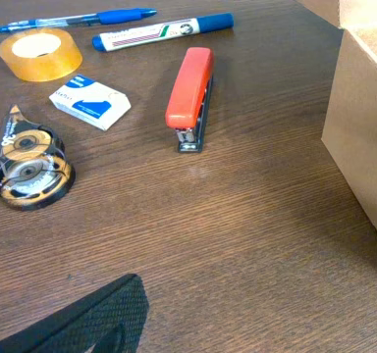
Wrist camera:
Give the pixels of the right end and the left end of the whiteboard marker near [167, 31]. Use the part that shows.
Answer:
[233, 19] and [93, 44]
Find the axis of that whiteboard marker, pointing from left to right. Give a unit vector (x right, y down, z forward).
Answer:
[0.94, -0.34, 0.03]
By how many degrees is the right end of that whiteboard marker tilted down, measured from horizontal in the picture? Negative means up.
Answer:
-10
